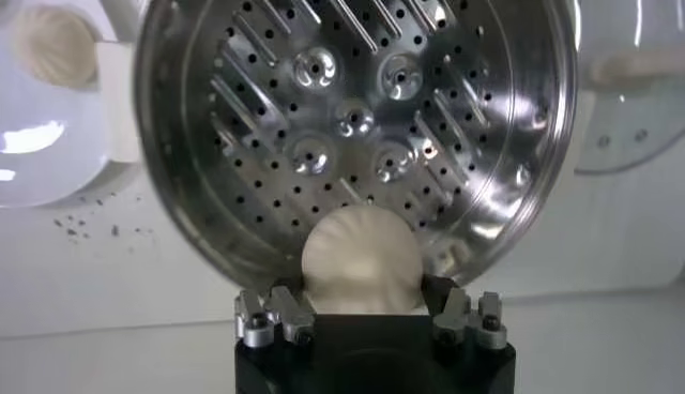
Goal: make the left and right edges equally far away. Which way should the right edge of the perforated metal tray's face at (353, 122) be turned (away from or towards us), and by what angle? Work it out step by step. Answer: Normal (right, down, forward): x=0.05, y=0.32, z=-0.95
Result: Turn it towards us by 5 degrees.
